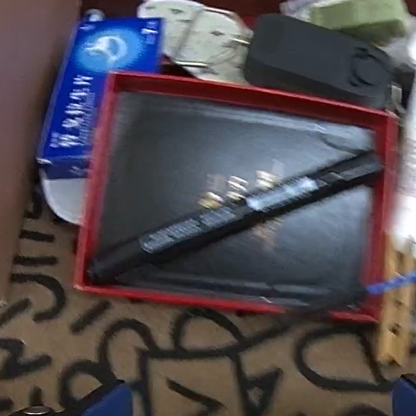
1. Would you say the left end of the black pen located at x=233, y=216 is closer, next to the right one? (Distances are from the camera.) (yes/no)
Yes.
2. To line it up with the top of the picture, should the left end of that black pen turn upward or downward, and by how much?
Turn it 21° upward.
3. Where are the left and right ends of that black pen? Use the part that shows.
x=88, y=275 and x=380, y=162
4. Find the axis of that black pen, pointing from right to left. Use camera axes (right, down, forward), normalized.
x=-0.93, y=0.35, z=-0.13
